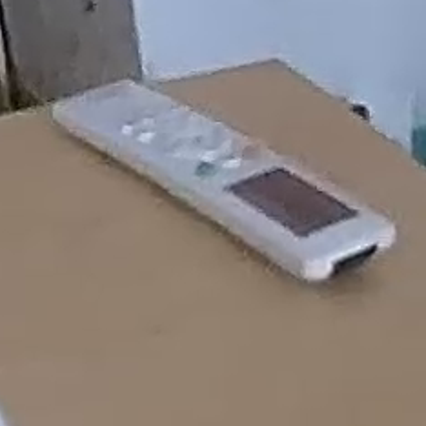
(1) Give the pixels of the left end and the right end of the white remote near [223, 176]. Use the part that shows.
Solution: [59, 88] and [381, 273]
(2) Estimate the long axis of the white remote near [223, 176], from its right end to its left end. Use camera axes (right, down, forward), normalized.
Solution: x=-0.61, y=-0.35, z=0.71
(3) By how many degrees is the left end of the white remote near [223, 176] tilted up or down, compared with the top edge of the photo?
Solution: up by 30 deg
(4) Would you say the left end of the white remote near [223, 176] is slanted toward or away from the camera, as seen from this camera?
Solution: away from the camera
